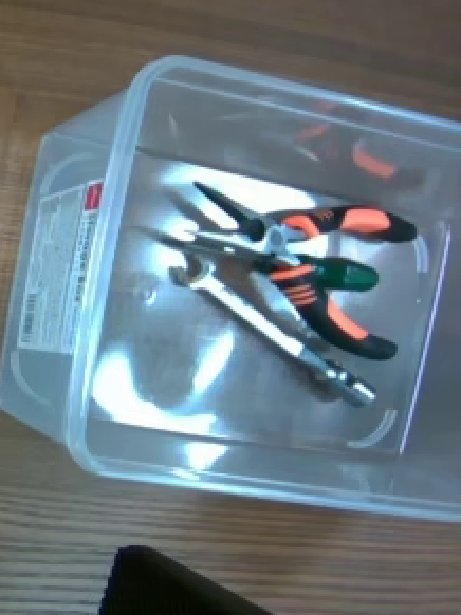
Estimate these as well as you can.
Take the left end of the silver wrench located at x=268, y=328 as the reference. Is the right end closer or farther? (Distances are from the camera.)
Farther

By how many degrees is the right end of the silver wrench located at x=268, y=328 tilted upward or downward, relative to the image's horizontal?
Down by 36 degrees

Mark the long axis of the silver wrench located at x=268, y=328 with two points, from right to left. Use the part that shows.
x=370, y=402 and x=179, y=262

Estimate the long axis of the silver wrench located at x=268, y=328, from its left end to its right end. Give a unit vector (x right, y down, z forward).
[0.61, 0.53, 0.58]

